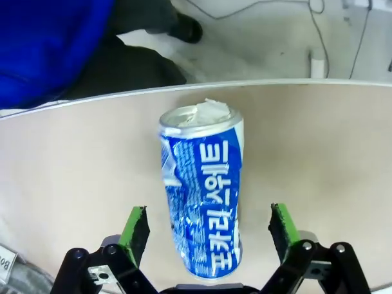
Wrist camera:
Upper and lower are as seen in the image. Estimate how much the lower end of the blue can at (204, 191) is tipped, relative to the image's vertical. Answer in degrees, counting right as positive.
2
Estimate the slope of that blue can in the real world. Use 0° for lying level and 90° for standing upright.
1°
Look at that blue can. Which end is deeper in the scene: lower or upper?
Lower
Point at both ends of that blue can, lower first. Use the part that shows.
(207, 278) and (202, 105)
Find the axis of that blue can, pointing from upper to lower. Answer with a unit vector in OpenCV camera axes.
(0.04, 0.92, 0.40)
